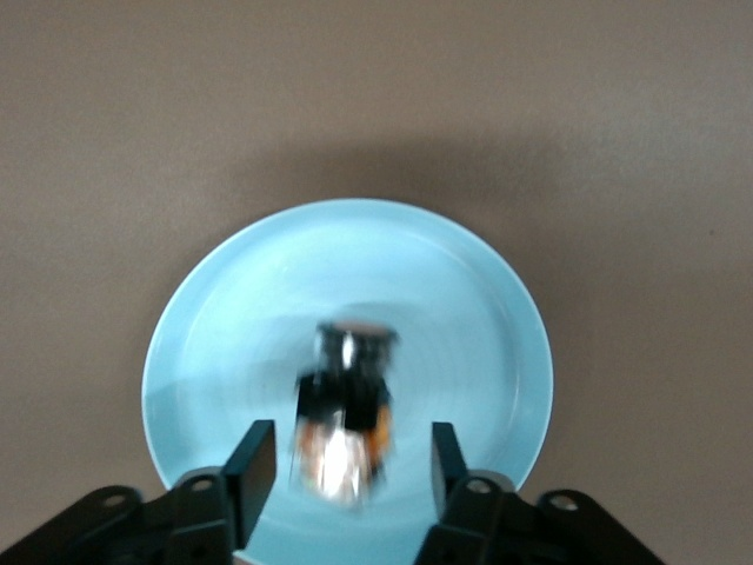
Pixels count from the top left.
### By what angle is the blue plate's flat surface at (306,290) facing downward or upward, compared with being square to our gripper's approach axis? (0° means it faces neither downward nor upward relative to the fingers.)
Downward by 8 deg

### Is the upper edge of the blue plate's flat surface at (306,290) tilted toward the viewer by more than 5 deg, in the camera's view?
Yes

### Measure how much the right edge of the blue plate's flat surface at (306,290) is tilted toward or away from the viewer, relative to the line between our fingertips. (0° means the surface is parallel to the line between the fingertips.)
Away from the viewer by 6 deg

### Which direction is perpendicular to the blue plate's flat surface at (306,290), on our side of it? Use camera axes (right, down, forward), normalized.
[0.09, 0.22, -0.97]

